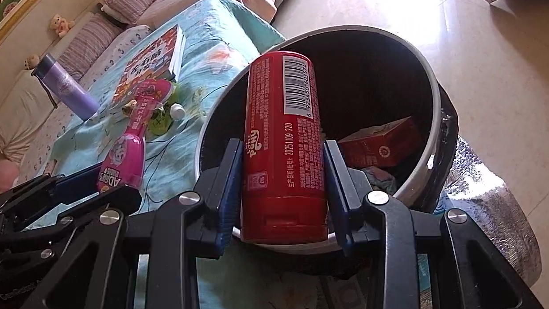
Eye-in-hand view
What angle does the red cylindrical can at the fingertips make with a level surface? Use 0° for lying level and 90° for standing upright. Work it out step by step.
Ends: lower column 285, row 244; upper column 280, row 51
Axis, upper to lower (right, down, forward): x=0.01, y=0.93, z=-0.36
Up: x=-0.48, y=-0.50, z=-0.72
Result: 12 deg
